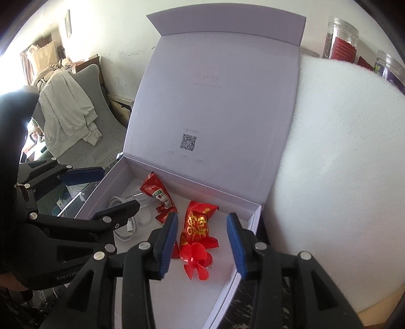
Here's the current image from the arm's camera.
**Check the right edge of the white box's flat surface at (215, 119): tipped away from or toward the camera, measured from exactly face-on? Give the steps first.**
Normal (right, down, forward): x=-0.32, y=0.08, z=-0.95
Result: Toward the camera.

